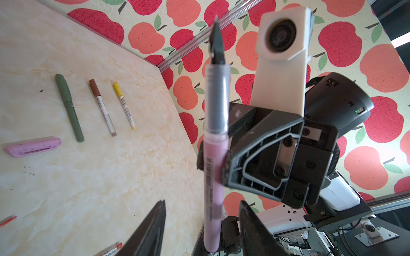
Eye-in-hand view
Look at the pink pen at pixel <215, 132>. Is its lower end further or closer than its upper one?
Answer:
Further.
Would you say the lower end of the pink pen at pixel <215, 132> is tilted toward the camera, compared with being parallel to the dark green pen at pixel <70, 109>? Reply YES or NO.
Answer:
NO
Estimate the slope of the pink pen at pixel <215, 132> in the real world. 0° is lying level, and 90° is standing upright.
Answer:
30 degrees.
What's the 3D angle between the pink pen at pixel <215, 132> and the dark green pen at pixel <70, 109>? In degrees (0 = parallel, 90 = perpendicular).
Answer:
33 degrees.
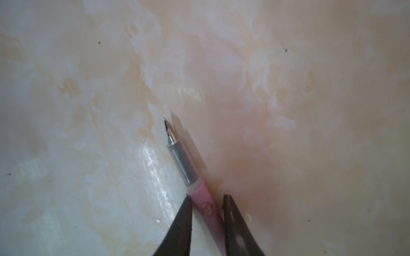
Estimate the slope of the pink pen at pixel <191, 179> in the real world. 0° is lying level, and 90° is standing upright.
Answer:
4 degrees.
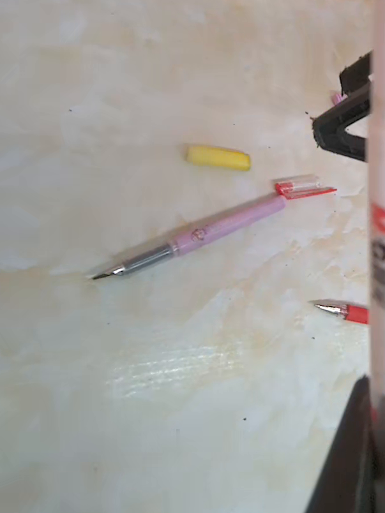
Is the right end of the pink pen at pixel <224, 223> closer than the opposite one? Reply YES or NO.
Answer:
NO
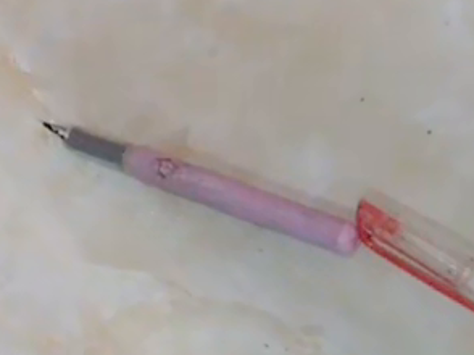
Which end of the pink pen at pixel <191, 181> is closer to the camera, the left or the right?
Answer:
Right.
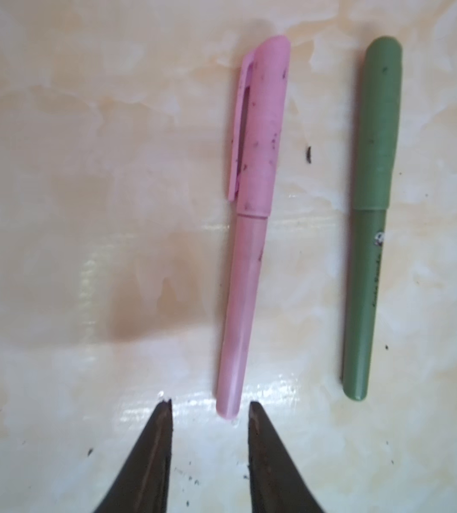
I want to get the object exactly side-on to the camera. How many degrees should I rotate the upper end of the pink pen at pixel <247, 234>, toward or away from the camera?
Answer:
Turn it 8 degrees away from the camera.
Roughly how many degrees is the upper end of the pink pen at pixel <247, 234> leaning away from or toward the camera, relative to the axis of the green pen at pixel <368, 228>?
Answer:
2 degrees away.
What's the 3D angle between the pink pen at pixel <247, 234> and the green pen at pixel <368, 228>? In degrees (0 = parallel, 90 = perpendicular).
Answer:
6 degrees.
